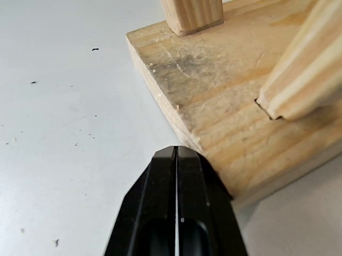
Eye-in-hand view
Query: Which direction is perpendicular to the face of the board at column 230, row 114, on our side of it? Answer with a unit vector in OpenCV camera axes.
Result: x=-0.11, y=-0.53, z=-0.84
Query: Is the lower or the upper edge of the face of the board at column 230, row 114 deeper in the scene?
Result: Upper.
